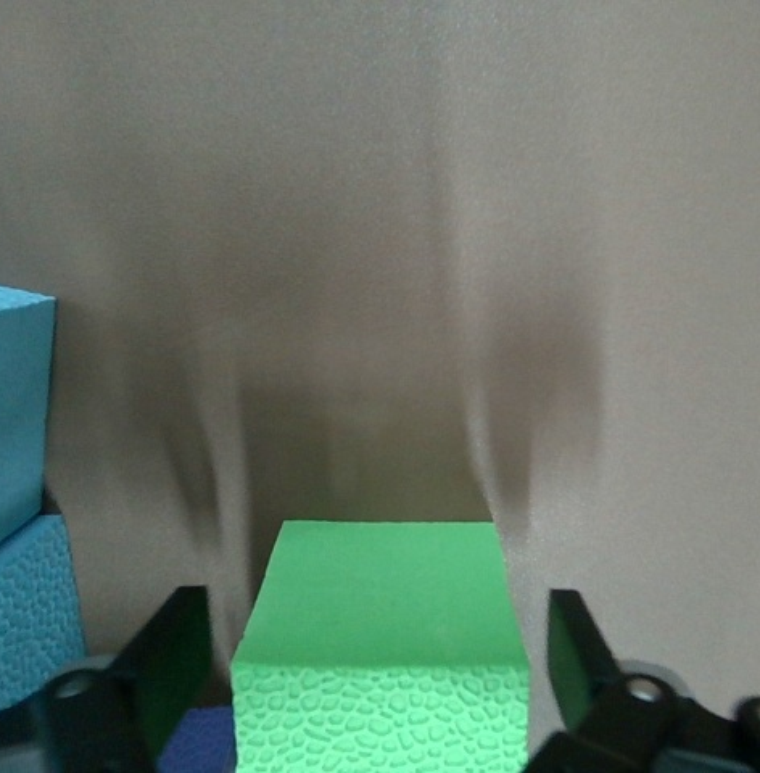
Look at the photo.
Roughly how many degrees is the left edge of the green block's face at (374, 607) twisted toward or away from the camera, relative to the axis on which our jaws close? 3° toward
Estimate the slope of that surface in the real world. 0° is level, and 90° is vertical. 87°
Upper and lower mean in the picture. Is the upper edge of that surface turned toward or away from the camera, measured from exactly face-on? away
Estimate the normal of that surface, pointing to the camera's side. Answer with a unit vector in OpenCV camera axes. [0.02, -0.96, -0.29]
